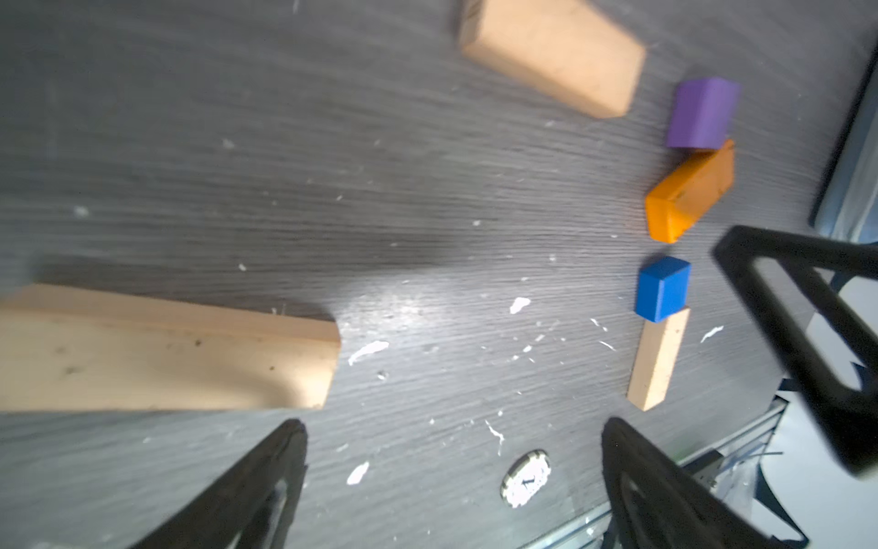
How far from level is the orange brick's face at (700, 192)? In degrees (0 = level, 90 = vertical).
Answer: 0°.
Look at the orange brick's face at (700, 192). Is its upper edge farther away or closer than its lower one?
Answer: Closer.
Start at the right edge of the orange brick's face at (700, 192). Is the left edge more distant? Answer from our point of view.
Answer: No.
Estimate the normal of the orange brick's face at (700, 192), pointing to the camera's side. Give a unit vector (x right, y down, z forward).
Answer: (0.41, 0.34, -0.85)
